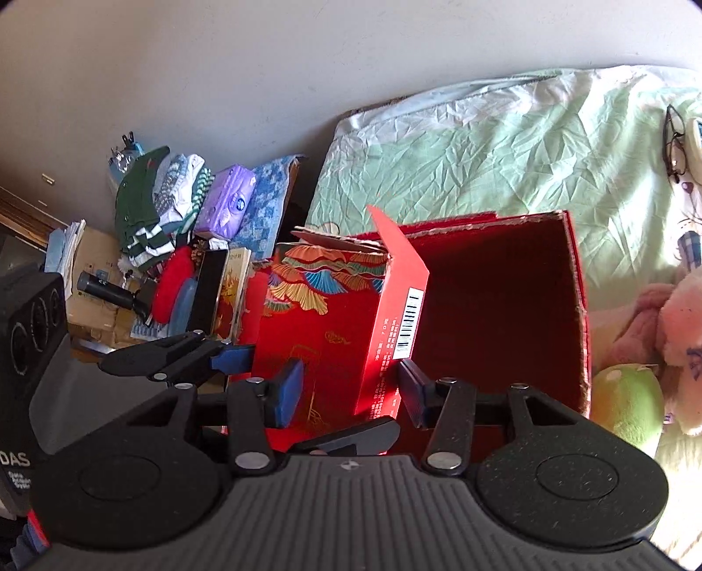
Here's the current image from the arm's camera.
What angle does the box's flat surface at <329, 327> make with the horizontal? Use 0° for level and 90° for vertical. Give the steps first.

Normal (right, down, forward): (-0.55, -0.12, -0.83)
Up: (-0.52, -0.34, -0.78)
Result: 13°

